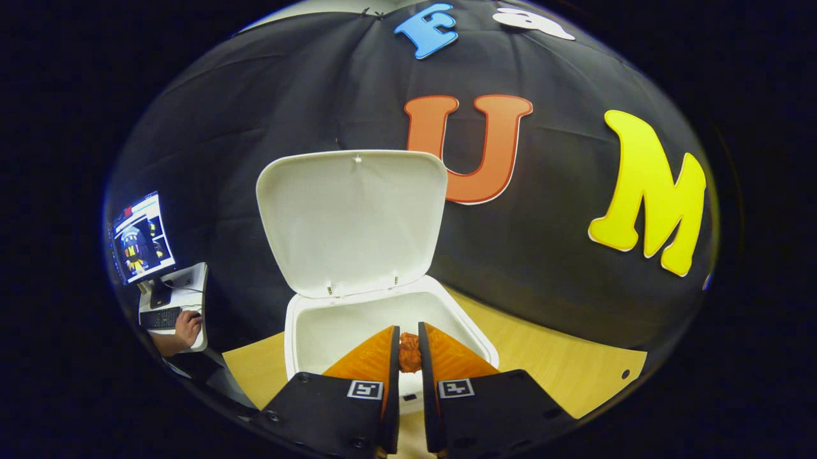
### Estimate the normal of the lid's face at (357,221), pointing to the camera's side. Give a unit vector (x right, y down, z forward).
(0.35, 0.45, -0.82)

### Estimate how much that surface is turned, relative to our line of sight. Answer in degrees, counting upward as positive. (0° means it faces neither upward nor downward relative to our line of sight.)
-24

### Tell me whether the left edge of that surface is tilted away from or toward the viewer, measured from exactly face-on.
toward

